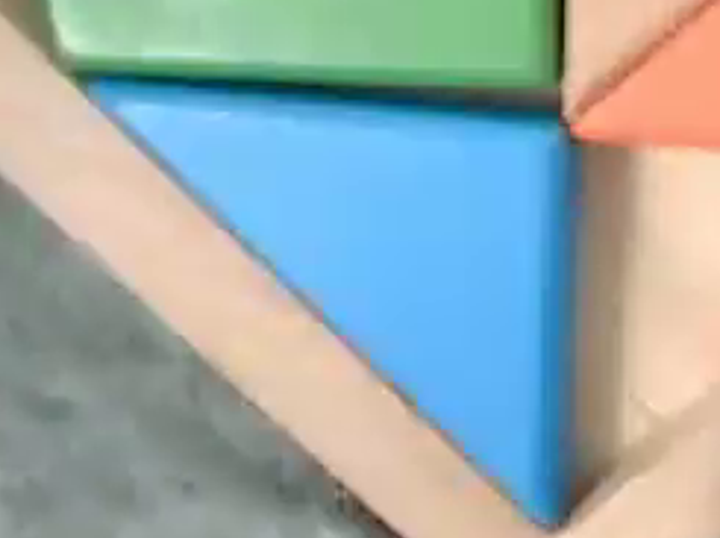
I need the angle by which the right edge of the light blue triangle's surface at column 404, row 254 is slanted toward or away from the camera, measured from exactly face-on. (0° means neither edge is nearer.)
19 degrees toward

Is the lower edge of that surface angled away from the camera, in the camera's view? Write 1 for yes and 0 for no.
1

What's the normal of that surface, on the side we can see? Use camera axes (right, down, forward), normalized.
(-0.34, 0.33, -0.88)

